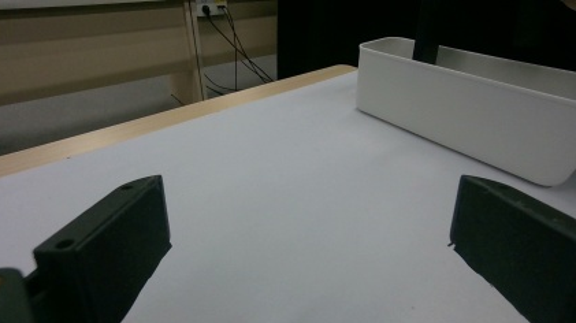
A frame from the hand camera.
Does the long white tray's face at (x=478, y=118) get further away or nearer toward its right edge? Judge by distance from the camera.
Nearer
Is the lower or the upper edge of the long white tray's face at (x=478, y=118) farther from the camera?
The lower edge
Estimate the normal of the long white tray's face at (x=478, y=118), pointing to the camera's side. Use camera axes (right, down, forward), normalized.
(-0.74, 0.41, -0.53)
